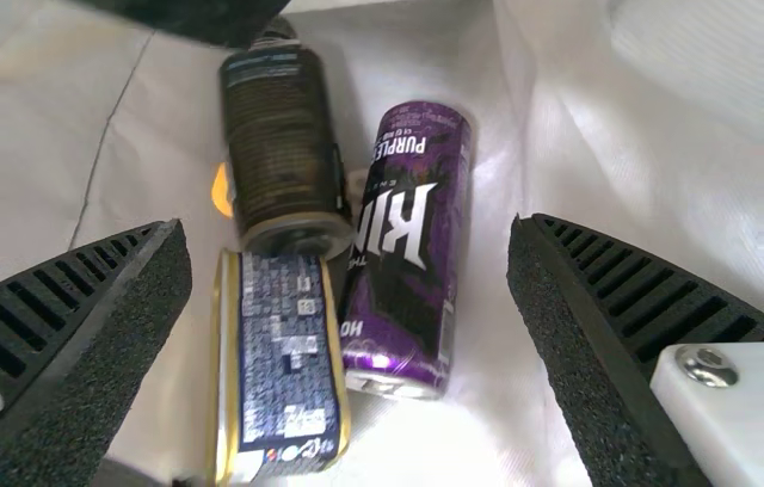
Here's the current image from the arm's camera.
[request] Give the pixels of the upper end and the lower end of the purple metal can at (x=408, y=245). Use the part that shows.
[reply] (x=423, y=101) and (x=391, y=396)
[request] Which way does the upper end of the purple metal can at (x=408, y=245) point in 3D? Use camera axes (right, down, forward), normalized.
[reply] (0.12, -0.92, 0.37)
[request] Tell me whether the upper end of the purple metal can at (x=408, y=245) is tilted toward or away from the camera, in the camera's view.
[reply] Away from the camera.
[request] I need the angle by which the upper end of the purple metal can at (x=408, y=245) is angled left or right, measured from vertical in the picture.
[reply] Right by 6 deg.
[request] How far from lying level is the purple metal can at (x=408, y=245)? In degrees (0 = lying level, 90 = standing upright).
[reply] 1 deg.
